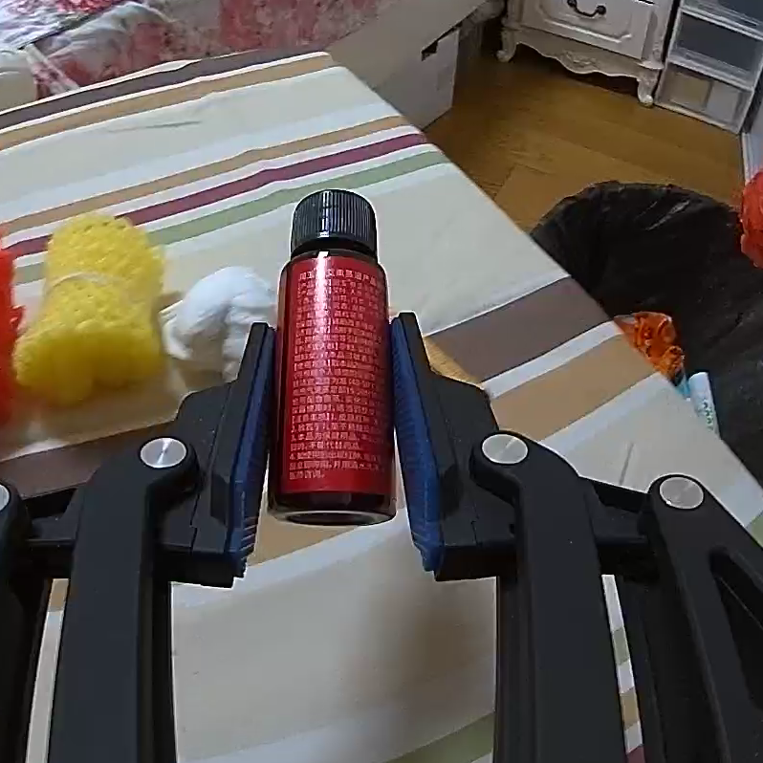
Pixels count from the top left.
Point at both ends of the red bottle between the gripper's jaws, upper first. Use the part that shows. (339,190) and (330,525)
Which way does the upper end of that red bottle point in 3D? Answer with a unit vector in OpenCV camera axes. (-0.01, -0.93, 0.36)
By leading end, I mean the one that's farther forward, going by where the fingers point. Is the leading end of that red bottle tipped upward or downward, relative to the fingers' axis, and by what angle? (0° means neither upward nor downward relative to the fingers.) 35 deg up
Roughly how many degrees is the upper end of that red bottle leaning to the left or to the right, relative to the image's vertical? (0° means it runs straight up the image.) 2 deg right
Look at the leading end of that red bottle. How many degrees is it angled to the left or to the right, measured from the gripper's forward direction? 2 deg right
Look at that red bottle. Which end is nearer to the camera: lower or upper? Lower
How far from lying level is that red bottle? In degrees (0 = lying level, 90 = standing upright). 12 deg
